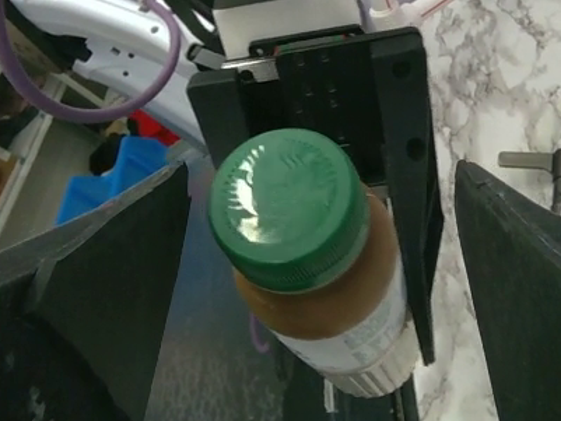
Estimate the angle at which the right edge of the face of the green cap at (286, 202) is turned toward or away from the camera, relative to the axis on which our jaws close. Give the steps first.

Normal (right, down, forward): (-0.27, -0.39, -0.88)
Line between the fingertips: (0.99, 0.00, -0.12)
Result: toward by 9°

